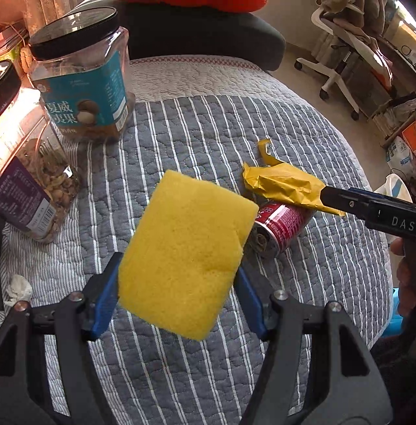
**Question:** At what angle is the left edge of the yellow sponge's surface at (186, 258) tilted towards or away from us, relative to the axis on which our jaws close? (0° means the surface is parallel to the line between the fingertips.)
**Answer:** 4° away

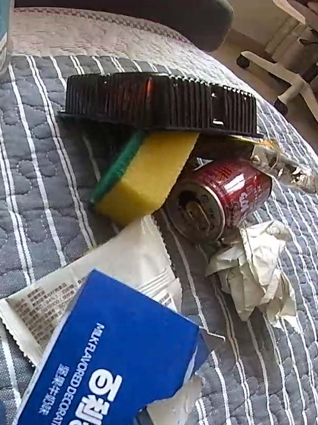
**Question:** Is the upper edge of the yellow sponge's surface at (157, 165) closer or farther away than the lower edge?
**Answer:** Farther away

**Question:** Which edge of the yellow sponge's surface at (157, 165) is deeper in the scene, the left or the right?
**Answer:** Right

